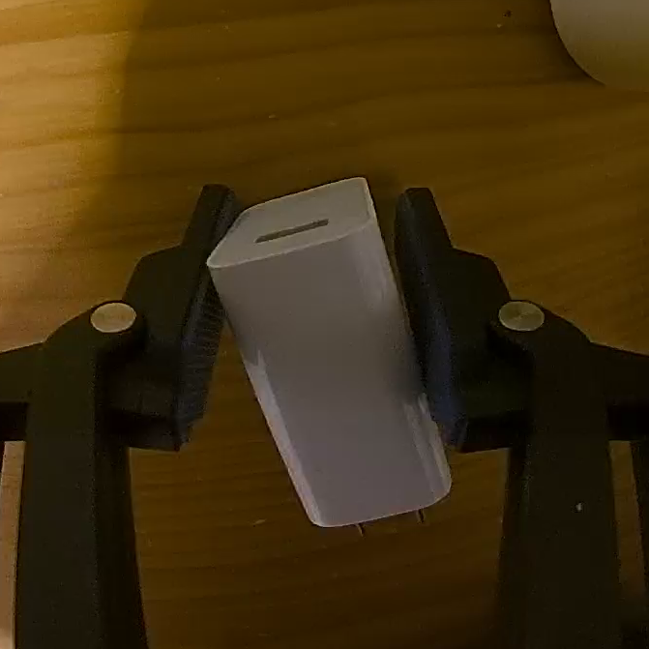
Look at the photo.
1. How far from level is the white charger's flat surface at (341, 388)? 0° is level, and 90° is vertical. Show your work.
Normal (right, down, forward): x=-0.05, y=0.44, z=-0.90
Up: x=0.15, y=0.36, z=-0.92
Result: 12°
